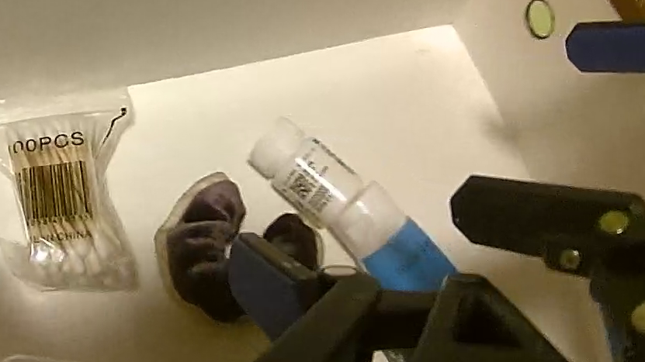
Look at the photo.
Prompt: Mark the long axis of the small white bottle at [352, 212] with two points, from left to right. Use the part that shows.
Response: [261, 137] and [441, 289]

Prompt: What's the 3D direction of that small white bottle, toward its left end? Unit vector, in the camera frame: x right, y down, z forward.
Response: (-0.78, -0.63, 0.04)

